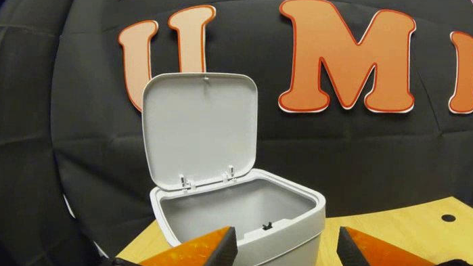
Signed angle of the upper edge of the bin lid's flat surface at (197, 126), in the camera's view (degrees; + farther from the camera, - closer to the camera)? -10
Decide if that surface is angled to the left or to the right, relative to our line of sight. to the right
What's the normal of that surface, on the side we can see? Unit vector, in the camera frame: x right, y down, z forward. (0.49, 0.19, -0.85)
